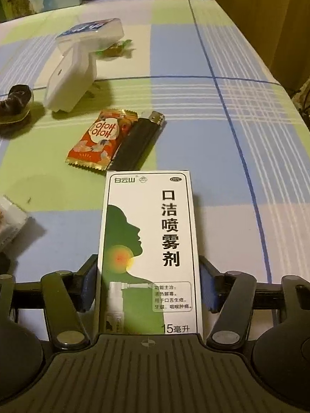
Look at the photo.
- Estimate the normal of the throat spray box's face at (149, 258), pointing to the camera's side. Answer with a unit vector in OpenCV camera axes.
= [0.00, -0.51, -0.86]
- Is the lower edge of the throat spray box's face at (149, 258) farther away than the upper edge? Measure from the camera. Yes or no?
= no
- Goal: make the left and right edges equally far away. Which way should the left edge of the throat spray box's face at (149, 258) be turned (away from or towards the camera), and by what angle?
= turn it towards the camera by 1°
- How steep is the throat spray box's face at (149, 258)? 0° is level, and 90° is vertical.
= 1°
